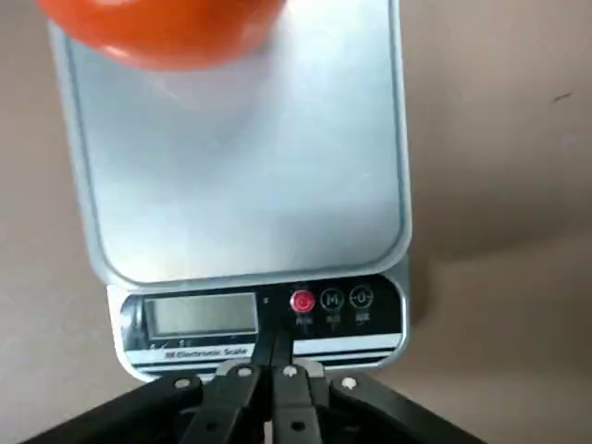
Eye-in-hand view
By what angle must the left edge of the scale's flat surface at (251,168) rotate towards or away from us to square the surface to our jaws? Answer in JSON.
{"turn": "away", "degrees": 2}
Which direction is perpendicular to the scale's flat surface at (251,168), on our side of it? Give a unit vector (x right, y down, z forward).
[0.01, 0.09, -1.00]
